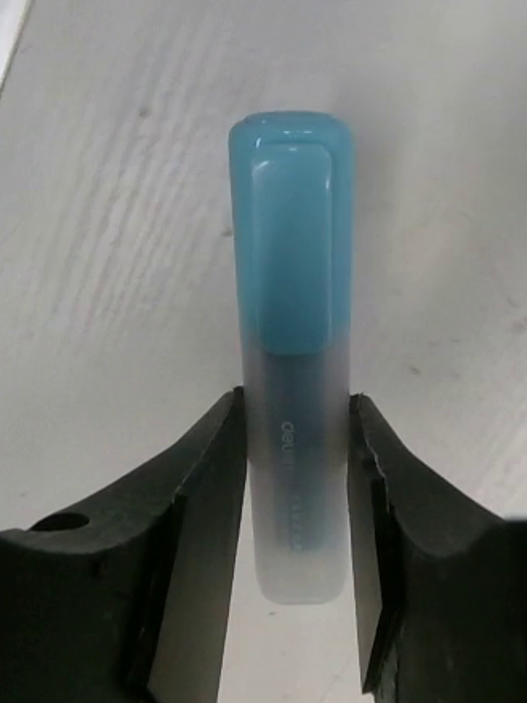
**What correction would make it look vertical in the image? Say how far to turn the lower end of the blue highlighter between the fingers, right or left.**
0 deg

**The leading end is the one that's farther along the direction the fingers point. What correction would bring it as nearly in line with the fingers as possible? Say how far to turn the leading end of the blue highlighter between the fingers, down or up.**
turn it down by 65 deg

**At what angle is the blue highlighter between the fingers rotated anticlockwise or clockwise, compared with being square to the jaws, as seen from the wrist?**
0 deg

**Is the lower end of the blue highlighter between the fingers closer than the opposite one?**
no

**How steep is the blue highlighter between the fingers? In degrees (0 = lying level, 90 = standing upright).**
11 deg

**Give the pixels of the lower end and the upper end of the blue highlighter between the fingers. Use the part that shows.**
[297, 603] and [293, 112]

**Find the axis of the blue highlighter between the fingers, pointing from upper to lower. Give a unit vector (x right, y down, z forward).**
x=0.03, y=0.89, z=0.46

